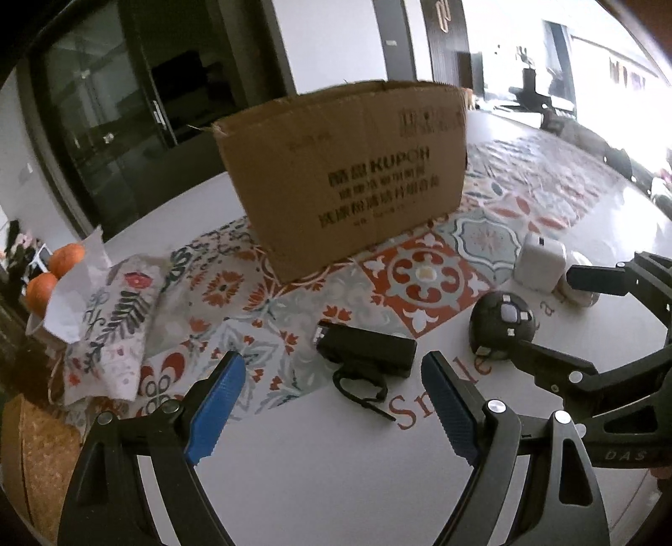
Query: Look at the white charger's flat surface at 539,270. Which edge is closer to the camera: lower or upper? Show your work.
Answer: Normal (right, down, forward): (-0.53, 0.64, -0.56)
Result: The upper edge
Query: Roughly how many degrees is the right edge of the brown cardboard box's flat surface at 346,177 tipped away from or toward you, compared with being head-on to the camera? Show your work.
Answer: Normal (right, down, forward): (0.41, 0.62, -0.67)
Result: 28 deg away from me
